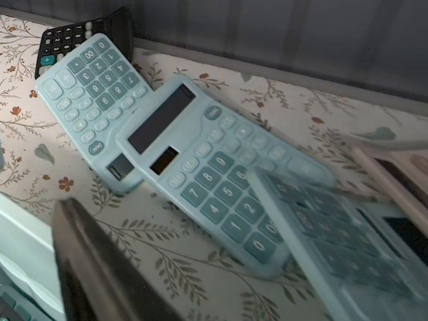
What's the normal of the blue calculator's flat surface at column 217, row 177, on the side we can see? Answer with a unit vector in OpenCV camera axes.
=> x=0.29, y=-0.46, z=-0.84
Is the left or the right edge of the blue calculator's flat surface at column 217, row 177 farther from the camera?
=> The right edge
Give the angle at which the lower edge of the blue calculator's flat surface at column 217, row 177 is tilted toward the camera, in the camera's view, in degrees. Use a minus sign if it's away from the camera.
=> 26
